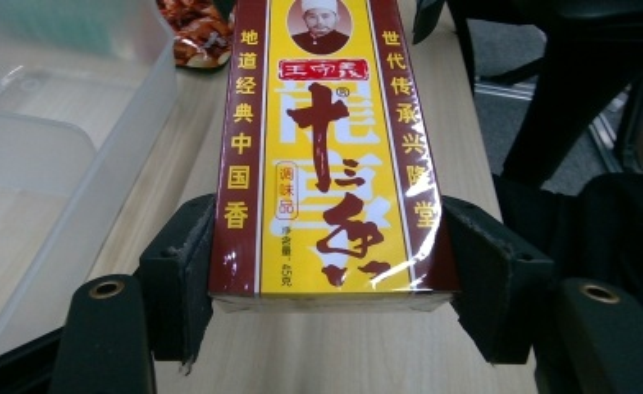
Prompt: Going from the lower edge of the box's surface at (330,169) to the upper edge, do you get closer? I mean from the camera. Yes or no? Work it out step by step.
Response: Normal (right, down, forward): x=0.08, y=-0.38, z=-0.92
Result: No

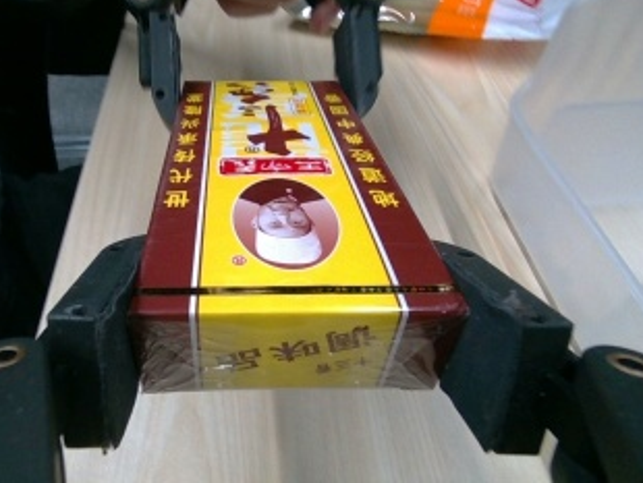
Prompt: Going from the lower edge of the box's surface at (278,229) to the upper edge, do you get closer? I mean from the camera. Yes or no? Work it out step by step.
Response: Normal (right, down, forward): x=0.13, y=-0.76, z=-0.64
Result: No

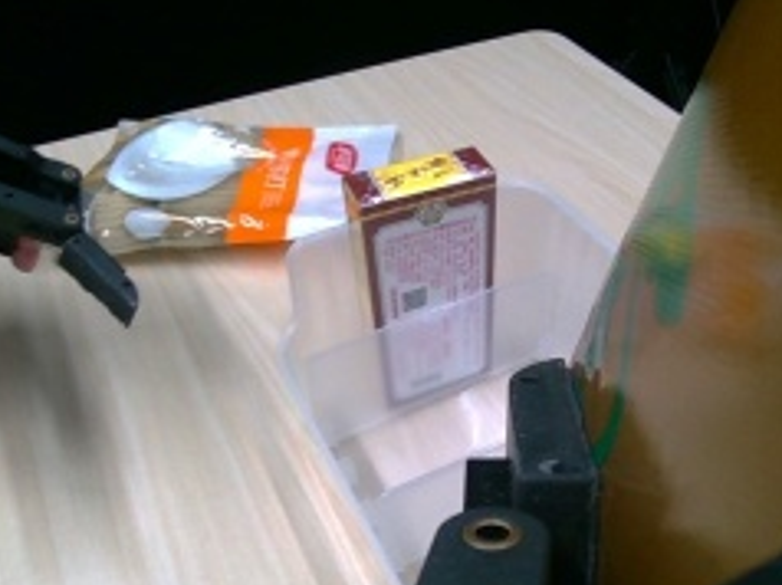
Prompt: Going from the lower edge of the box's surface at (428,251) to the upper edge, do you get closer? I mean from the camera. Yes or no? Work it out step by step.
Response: Normal (right, down, forward): x=0.36, y=0.61, z=-0.70
Result: Yes

